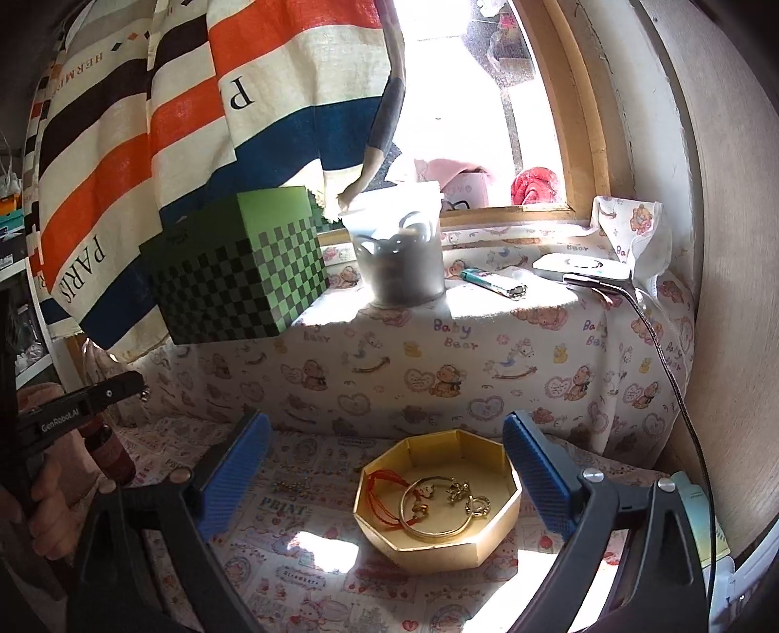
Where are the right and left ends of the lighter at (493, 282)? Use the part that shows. (525, 294) and (460, 270)
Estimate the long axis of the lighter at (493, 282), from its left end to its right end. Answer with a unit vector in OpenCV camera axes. (0.40, 0.32, -0.86)
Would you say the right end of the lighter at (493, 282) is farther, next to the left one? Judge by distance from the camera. No.
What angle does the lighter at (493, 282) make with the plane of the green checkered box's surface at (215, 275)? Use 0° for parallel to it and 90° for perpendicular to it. 56 deg.
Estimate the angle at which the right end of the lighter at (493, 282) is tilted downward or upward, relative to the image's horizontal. 20 deg downward.
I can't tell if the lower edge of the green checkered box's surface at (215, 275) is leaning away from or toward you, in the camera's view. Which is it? Away from me.
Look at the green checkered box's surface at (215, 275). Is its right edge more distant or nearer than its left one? Nearer.
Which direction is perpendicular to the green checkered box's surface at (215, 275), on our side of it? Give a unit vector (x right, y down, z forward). (-0.17, 0.43, -0.89)
